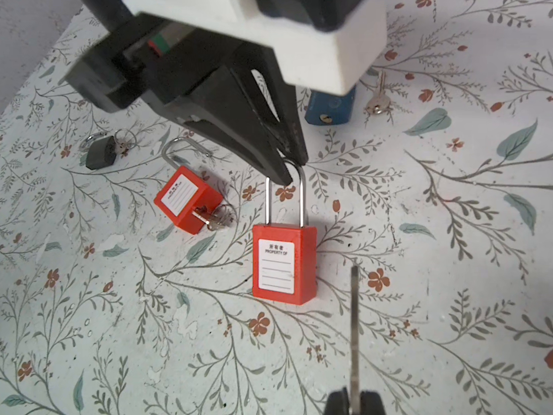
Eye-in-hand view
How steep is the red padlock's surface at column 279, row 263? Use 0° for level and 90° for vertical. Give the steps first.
Normal (right, down, forward): x=-0.55, y=0.00, z=-0.83
Up: x=-0.52, y=-0.42, z=-0.75
Result: 25°.
